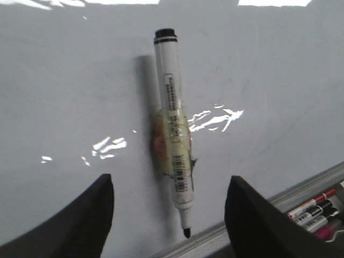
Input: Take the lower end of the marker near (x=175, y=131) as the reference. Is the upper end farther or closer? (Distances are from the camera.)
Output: closer
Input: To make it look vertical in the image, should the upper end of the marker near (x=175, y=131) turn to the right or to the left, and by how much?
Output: turn it to the right by 6 degrees
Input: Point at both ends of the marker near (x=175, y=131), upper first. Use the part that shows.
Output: (x=164, y=28) and (x=187, y=237)
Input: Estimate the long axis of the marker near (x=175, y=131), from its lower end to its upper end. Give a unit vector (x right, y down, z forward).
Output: [-0.11, -0.98, -0.13]
